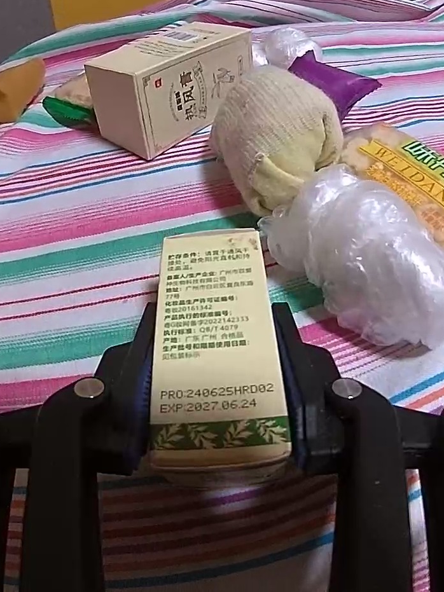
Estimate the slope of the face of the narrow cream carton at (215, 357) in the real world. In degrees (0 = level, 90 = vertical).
2 degrees.

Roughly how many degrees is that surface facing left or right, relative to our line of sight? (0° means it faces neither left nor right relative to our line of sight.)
7 degrees left.

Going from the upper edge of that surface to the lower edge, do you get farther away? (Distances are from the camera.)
No.

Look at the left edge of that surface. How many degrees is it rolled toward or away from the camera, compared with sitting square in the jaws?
7 degrees away.

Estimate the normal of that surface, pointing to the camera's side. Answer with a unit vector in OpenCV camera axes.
[-0.10, -0.61, -0.78]

